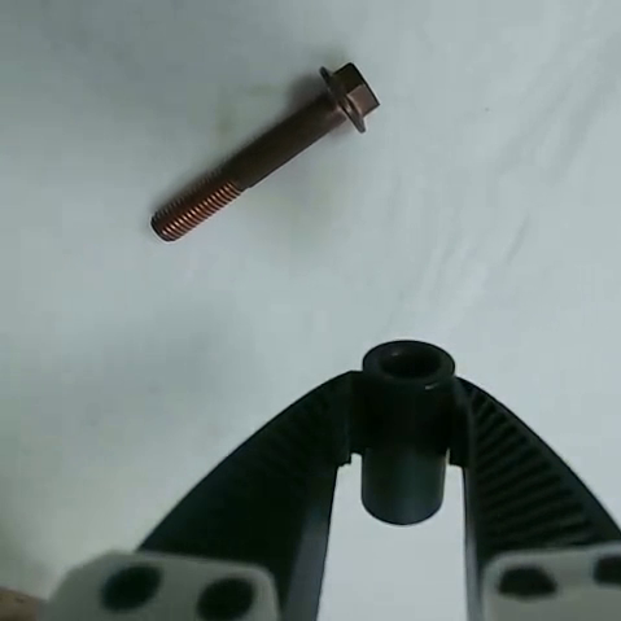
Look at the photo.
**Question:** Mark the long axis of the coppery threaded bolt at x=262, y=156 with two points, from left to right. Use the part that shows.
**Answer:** x=154, y=230 and x=367, y=84

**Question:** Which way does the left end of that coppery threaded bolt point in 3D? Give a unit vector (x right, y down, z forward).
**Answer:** x=-0.80, y=0.52, z=0.30

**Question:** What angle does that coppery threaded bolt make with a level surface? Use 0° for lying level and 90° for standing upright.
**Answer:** 7 degrees

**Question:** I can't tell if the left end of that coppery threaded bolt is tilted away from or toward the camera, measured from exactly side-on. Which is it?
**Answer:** away

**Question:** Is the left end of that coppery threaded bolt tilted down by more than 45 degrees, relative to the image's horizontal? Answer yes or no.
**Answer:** no

